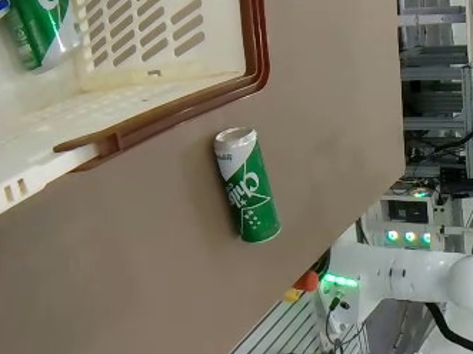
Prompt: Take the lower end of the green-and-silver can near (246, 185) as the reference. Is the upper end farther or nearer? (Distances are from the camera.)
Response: Nearer.

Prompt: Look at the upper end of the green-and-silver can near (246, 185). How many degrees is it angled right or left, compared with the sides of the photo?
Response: 15° left.

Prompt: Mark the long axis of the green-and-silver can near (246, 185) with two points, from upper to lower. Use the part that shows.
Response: (231, 128) and (262, 241)

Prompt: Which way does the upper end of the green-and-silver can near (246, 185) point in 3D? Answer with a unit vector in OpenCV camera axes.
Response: [-0.26, -0.89, -0.37]

